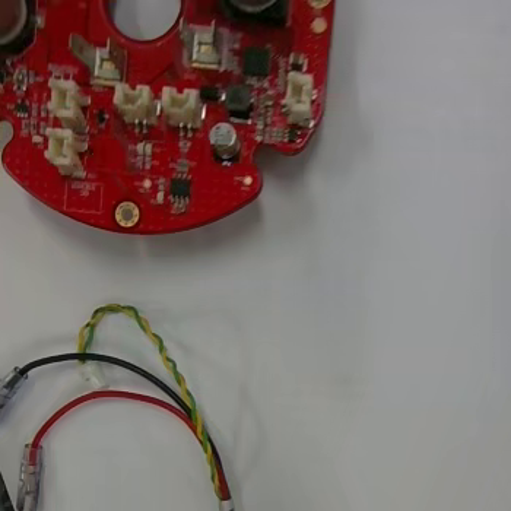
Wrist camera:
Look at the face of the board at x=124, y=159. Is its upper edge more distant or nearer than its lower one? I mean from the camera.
more distant
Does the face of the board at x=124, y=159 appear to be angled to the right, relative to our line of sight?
no
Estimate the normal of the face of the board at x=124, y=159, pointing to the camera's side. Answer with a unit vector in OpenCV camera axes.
(-0.18, -0.24, -0.95)
